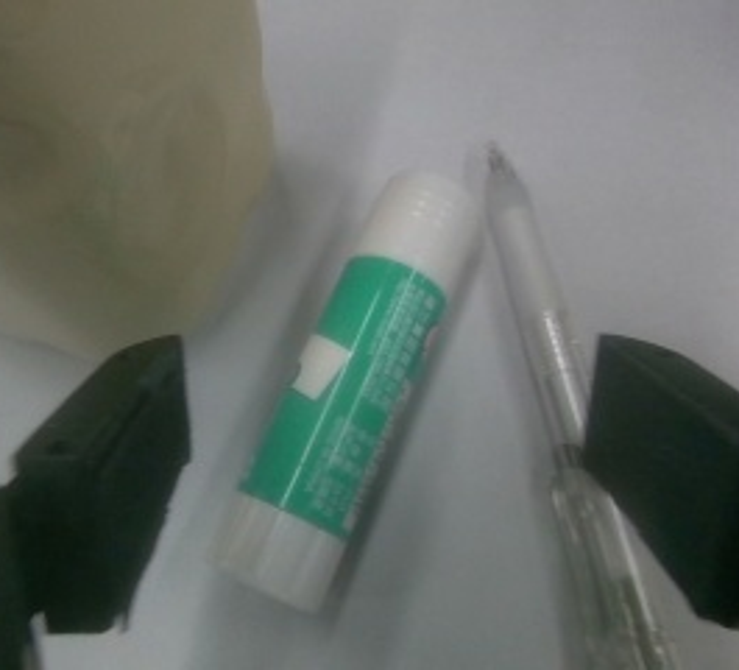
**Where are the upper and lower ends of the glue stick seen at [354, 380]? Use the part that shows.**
[442, 177] and [263, 591]

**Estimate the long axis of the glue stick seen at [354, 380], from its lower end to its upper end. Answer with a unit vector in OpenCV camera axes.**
(0.37, -0.86, 0.35)

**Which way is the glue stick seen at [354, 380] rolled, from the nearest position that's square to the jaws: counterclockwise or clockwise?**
CW

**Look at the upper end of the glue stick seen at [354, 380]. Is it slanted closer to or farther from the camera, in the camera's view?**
Farther

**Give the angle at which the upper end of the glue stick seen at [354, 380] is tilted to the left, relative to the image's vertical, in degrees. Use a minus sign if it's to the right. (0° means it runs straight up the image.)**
-23

